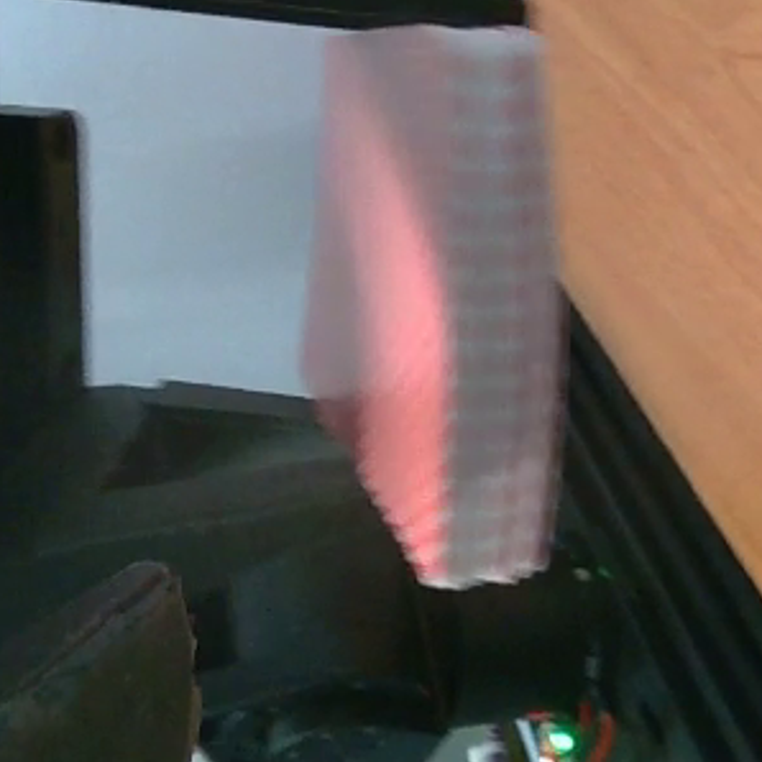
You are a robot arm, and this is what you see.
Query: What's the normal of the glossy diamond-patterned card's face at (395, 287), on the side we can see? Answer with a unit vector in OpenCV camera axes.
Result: (-0.96, 0.08, -0.25)
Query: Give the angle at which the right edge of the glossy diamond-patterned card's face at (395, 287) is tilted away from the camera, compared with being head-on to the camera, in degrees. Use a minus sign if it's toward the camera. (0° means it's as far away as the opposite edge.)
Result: -74
